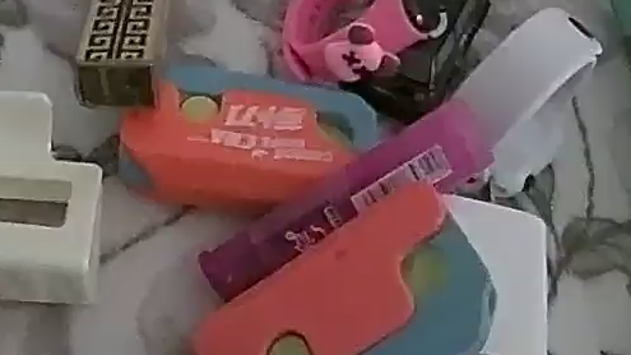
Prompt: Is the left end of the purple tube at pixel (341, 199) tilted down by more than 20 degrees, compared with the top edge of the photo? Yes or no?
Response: yes

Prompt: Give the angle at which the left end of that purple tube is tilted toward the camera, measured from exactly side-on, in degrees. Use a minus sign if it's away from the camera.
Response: -3

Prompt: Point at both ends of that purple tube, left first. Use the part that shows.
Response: (204, 277) and (476, 121)

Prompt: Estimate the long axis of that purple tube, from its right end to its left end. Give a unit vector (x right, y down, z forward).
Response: [-0.86, 0.50, 0.06]

